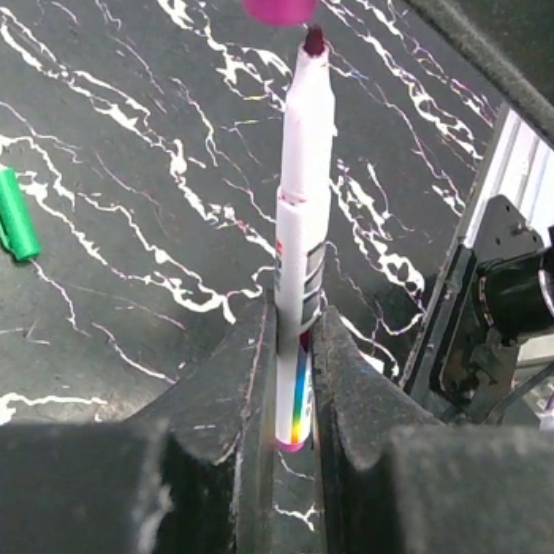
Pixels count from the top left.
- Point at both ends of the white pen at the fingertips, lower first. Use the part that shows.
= [288, 450] and [313, 27]
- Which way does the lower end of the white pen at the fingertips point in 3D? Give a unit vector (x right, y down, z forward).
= [-0.02, 0.71, 0.71]
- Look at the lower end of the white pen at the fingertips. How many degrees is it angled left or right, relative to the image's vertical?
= 3 deg left.
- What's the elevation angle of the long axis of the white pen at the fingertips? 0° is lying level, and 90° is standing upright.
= 48 deg.
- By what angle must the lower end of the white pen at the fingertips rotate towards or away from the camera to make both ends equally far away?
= Turn it 47 deg towards the camera.
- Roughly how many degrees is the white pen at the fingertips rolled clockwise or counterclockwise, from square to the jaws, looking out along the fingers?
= 3 deg clockwise.
